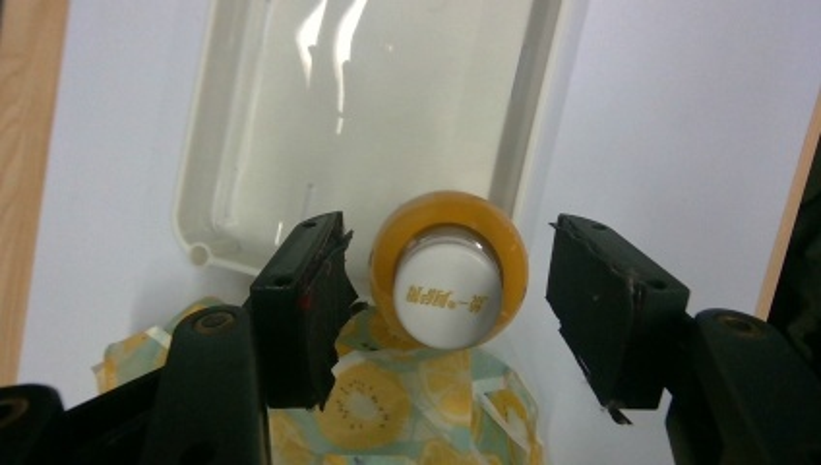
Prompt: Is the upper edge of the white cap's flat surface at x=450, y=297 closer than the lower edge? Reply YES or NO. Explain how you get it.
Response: Normal (right, down, forward): (-0.04, 0.14, -0.99)
Result: YES

